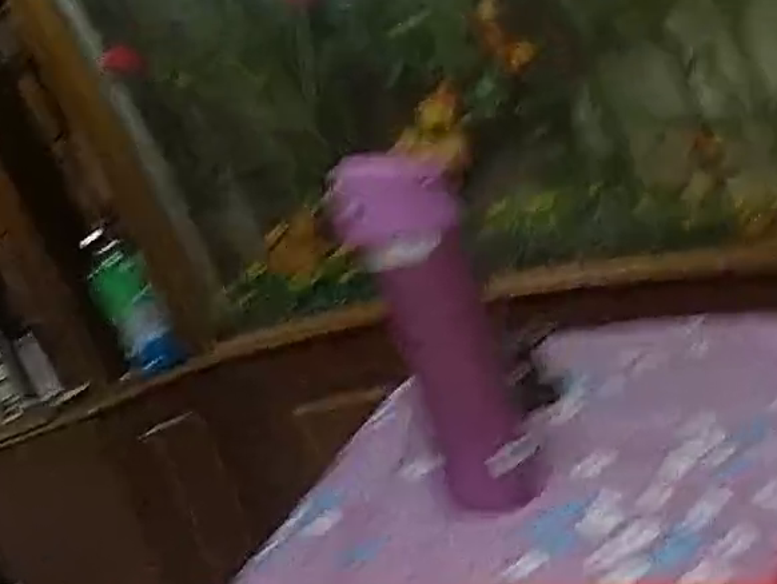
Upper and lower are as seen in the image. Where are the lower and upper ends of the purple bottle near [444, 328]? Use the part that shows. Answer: [505, 511] and [367, 151]
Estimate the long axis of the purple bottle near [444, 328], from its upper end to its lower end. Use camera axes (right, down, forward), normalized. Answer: x=0.34, y=0.93, z=0.12
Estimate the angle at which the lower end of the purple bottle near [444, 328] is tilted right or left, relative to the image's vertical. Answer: right by 21 degrees
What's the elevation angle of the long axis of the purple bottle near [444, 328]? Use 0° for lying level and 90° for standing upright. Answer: 86 degrees
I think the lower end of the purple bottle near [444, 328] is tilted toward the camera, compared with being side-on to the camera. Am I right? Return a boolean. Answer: false
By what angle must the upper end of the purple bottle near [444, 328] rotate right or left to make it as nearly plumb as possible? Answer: turn it right by 4 degrees
